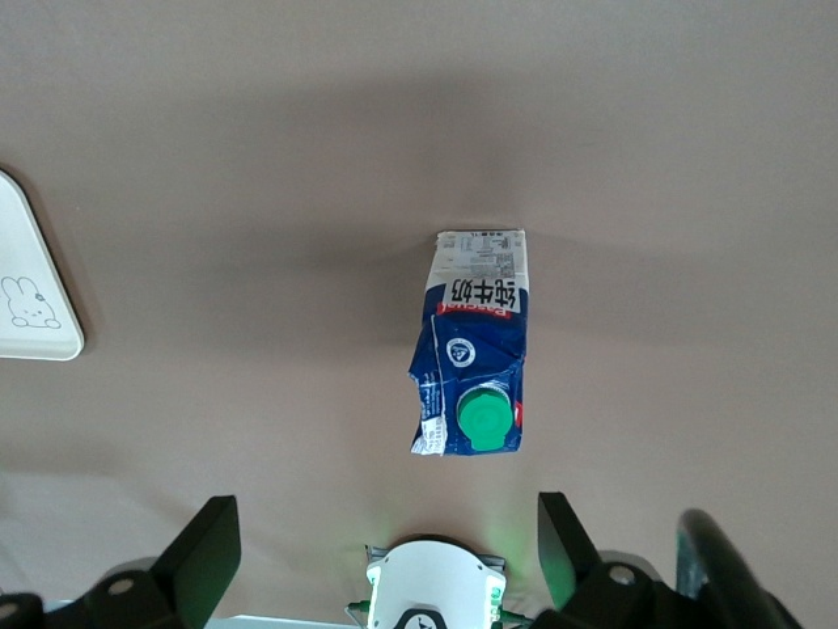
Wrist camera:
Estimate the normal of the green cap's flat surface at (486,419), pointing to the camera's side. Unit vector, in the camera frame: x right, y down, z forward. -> x=0.09, y=0.26, z=-0.96
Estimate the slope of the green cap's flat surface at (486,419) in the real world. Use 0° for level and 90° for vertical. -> 20°.
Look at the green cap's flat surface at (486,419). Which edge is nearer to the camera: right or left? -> The left edge.
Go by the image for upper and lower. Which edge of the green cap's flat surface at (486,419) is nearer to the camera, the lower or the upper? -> The upper edge.
